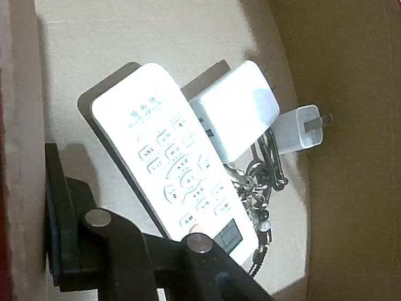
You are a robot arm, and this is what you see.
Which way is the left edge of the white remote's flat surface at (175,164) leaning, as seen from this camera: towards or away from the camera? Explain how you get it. Normal (right, down, forward): (0.54, -0.02, -0.84)
Result: Towards.
